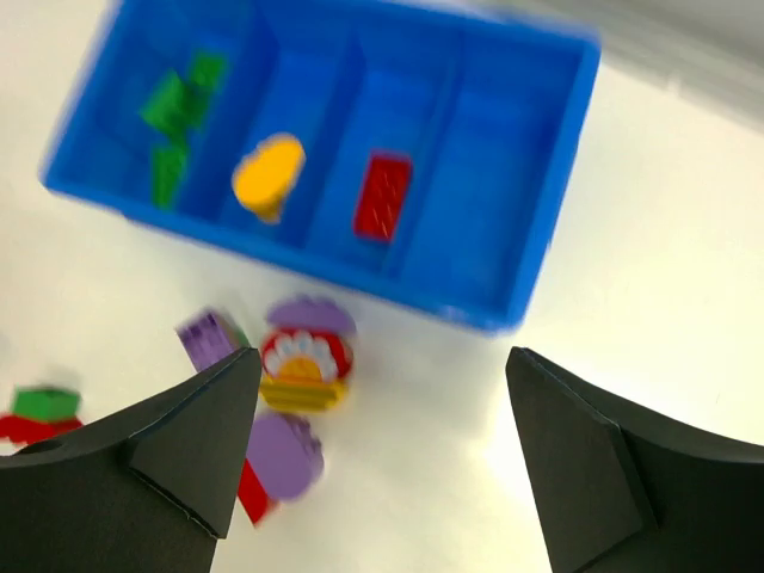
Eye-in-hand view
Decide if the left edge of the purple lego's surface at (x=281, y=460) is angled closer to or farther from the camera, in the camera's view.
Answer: Farther
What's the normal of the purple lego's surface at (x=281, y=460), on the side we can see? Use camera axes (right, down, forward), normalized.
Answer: (-0.15, -0.18, -0.97)
